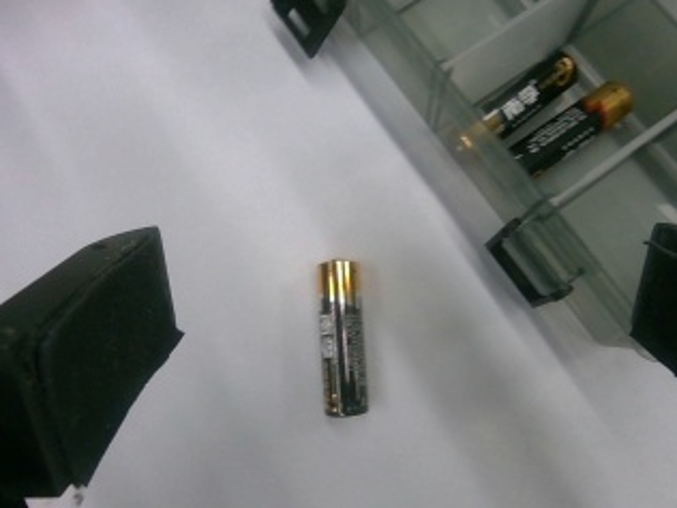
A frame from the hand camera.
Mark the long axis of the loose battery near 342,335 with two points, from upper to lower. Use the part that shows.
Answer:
338,260 and 346,416
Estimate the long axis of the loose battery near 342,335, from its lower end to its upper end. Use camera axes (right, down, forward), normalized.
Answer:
[-0.05, -0.99, 0.16]
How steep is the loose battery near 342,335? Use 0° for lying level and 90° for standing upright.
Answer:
1°.
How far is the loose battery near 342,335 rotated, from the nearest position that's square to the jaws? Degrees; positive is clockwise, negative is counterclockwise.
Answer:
-4
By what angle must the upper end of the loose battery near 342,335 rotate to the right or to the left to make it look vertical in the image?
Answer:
Turn it 3° to the right.
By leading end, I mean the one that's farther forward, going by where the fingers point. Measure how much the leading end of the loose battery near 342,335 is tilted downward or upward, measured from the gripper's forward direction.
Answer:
63° upward.
